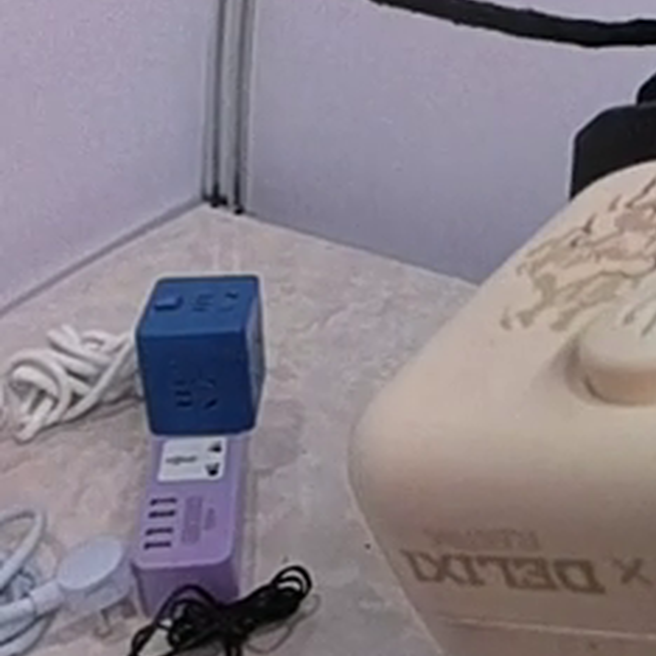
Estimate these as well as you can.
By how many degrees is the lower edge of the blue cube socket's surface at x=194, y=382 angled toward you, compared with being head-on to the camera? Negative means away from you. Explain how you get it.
Normal (right, down, forward): [-0.07, 0.47, -0.88]
Result: -32
